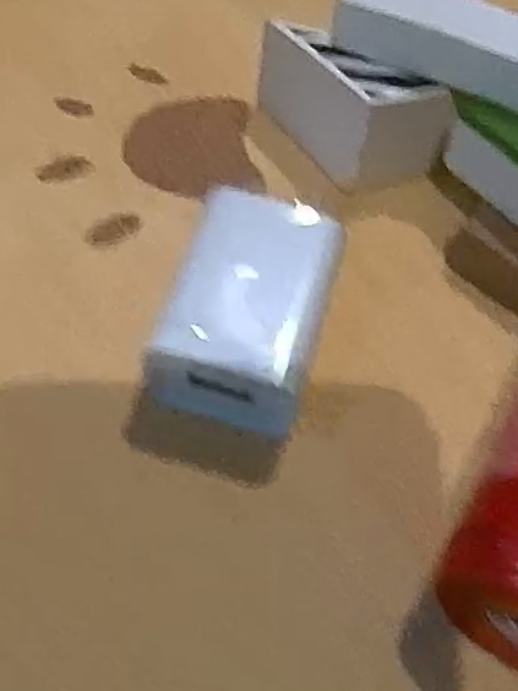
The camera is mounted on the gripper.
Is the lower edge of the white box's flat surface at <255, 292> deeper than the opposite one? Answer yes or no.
no
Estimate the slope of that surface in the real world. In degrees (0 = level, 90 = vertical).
3°
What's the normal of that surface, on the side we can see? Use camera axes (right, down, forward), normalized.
[0.11, -0.55, -0.83]
